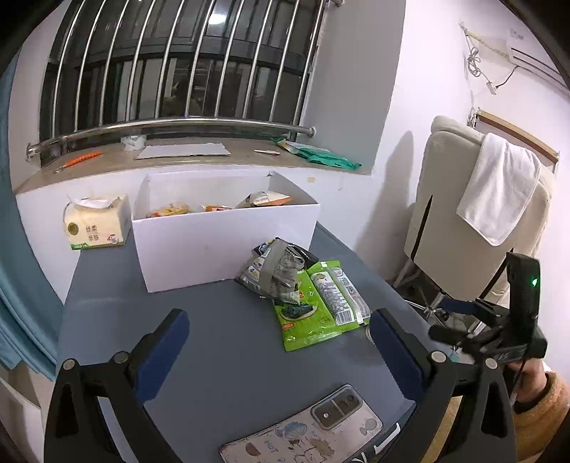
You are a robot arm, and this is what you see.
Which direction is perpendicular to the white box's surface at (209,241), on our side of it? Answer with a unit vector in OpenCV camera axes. x=0.49, y=0.51, z=-0.71
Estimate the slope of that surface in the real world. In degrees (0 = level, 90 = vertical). 89 degrees.
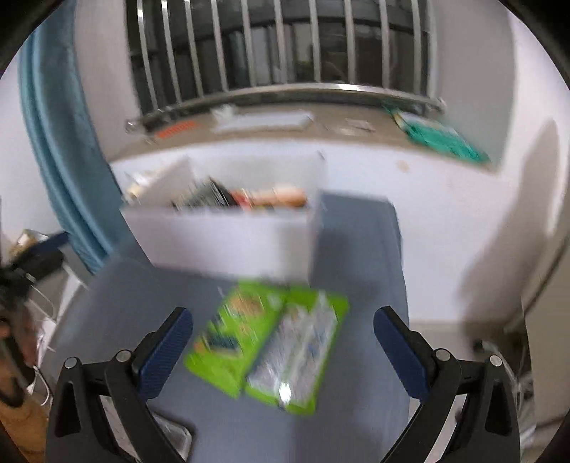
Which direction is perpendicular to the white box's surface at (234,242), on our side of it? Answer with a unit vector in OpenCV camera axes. x=-0.17, y=0.66, z=-0.73
